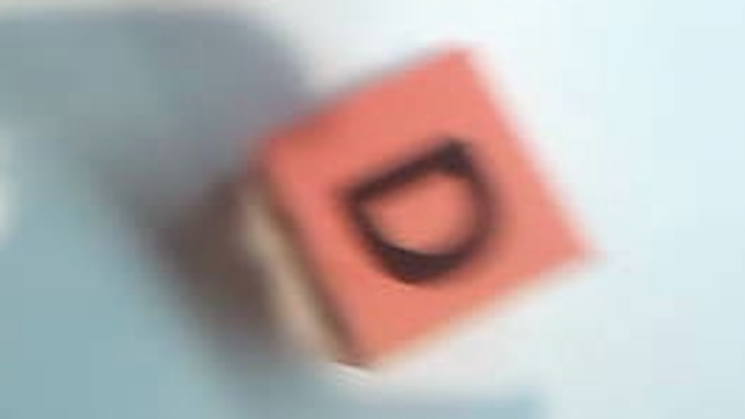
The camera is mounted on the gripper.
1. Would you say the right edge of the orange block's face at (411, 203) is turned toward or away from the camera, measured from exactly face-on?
Away
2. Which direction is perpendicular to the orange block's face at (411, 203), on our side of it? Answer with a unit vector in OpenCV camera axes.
x=0.14, y=-0.06, z=-0.99
